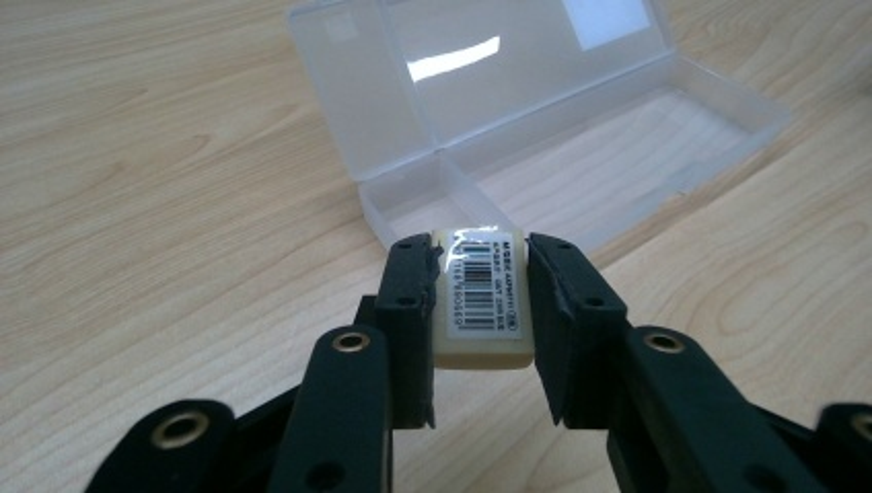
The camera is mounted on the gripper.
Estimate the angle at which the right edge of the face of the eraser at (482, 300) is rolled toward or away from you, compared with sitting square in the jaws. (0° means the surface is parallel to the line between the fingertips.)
2° away
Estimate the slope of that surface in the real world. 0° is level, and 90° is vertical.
3°
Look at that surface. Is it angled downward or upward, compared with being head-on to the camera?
up
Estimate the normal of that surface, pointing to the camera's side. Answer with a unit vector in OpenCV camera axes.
x=0.03, y=-0.57, z=-0.82
